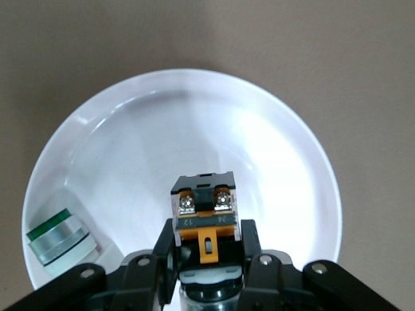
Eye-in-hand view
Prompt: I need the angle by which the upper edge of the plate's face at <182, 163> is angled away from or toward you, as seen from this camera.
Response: 10 degrees toward

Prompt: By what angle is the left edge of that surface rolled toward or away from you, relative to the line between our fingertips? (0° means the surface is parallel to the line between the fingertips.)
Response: 4 degrees toward

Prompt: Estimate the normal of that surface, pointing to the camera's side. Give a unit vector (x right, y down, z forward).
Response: [0.00, 0.15, -0.99]

